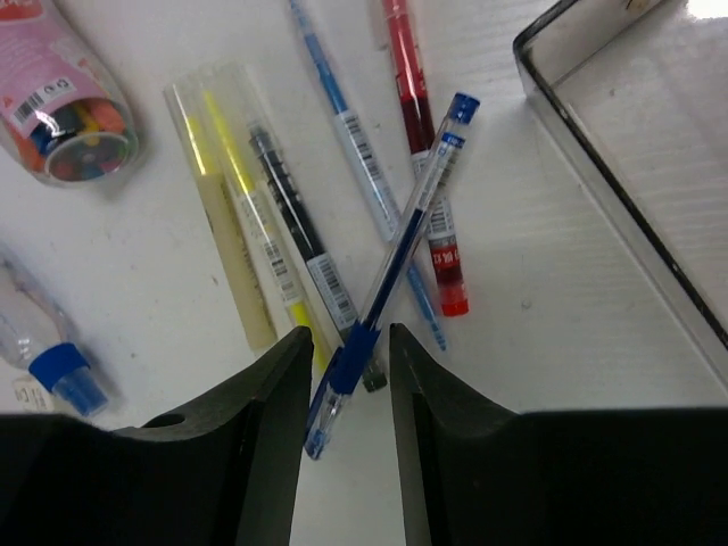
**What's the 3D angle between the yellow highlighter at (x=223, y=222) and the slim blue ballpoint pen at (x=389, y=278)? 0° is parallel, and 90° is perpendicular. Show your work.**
Ends: upper (x=175, y=80); lower (x=267, y=348)
Axis, lower to upper (right, down, forward): [-0.31, -0.95, -0.07]
Other ends: upper (x=471, y=97); lower (x=307, y=456)
Other axis, lower to upper: [0.38, -0.88, -0.29]
Result: 43 deg

